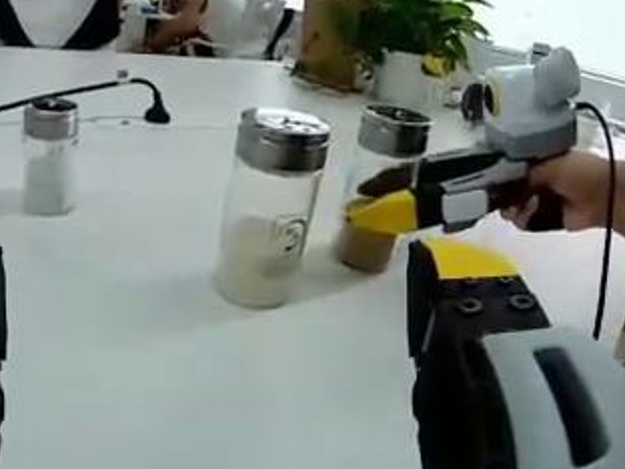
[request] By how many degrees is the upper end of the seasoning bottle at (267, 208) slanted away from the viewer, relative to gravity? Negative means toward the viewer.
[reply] 1
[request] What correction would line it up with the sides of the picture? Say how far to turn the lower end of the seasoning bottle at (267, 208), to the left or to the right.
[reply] turn it to the right by 14 deg
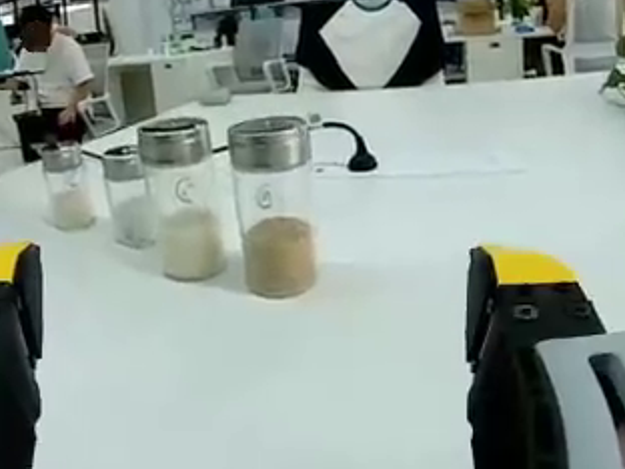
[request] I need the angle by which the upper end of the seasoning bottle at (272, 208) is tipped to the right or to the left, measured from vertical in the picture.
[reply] to the left by 5 deg
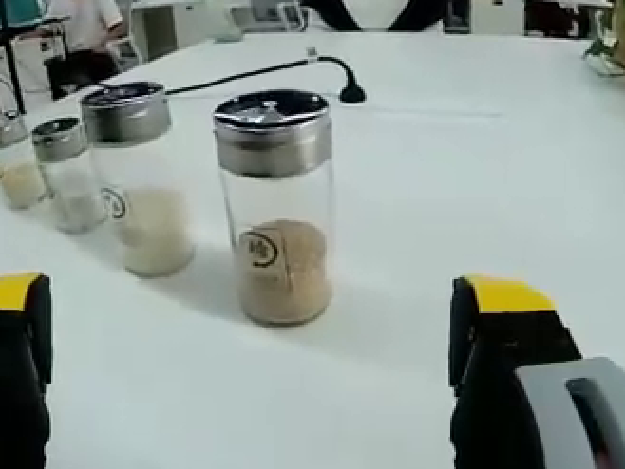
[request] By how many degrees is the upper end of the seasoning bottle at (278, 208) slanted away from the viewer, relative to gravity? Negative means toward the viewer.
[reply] 3
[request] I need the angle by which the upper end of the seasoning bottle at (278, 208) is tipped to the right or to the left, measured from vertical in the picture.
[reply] to the left by 4 deg
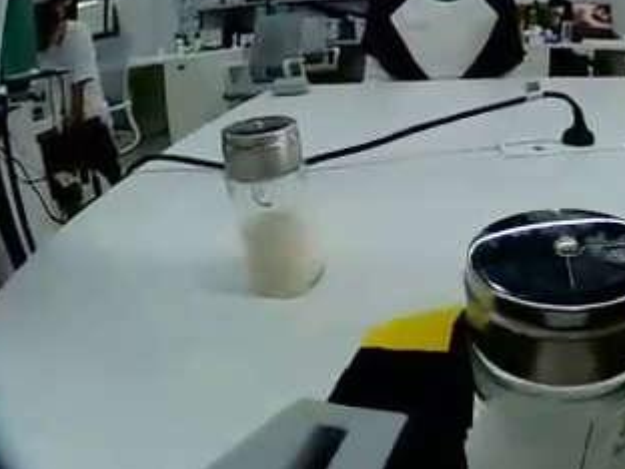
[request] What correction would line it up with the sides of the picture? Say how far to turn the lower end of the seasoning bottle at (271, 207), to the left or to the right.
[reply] turn it to the left by 11 deg
